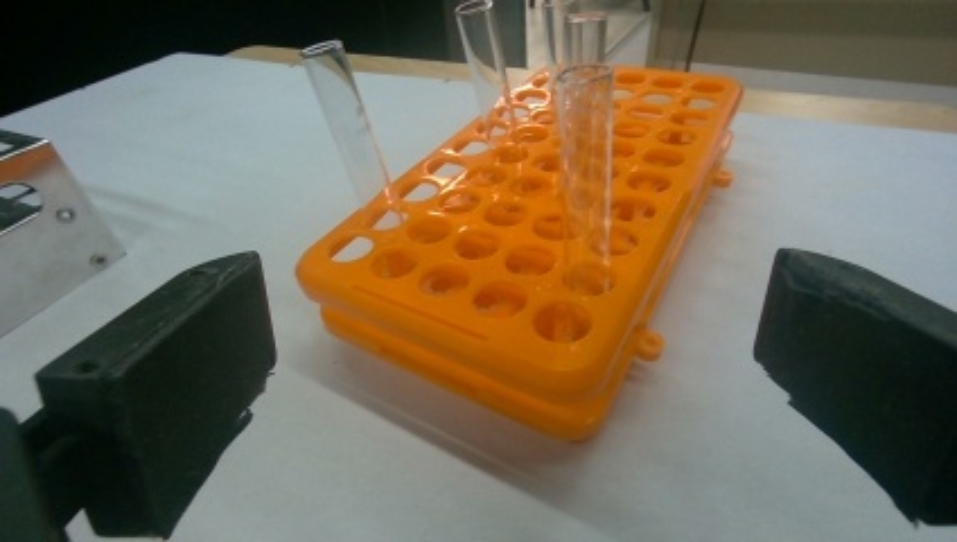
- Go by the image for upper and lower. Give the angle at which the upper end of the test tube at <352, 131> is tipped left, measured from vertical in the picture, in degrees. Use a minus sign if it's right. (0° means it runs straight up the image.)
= 20
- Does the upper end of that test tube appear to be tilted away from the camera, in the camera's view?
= Nope.
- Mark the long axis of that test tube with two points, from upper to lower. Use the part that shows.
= <319, 43> and <381, 210>
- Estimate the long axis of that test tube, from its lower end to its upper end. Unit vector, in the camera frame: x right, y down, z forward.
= (-0.19, -0.77, -0.61)
